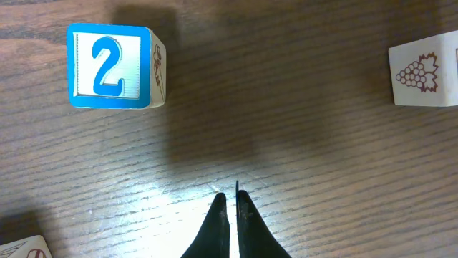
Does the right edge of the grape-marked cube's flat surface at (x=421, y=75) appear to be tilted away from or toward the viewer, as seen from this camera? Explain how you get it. Normal (right, down, forward): x=-0.98, y=0.20, z=-0.03
Result: Toward.
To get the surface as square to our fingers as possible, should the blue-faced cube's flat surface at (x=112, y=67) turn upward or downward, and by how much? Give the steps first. Normal (right, down, forward): x=0.07, y=0.11, z=-0.99
Fingers: x=0.00, y=-0.42, z=0.91
Result: Turn it down by 18 degrees.
